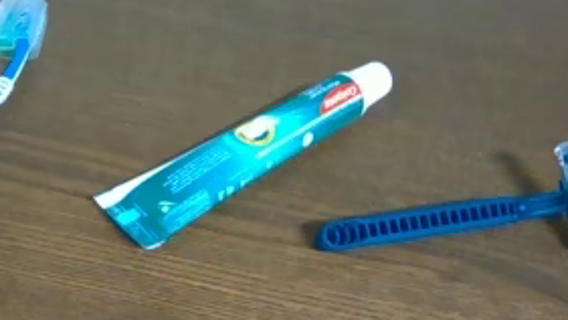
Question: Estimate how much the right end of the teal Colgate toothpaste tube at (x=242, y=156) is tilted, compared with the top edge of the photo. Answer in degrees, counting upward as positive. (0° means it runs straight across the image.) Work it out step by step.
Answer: Ends: right (x=389, y=71); left (x=112, y=231)
Result: 30

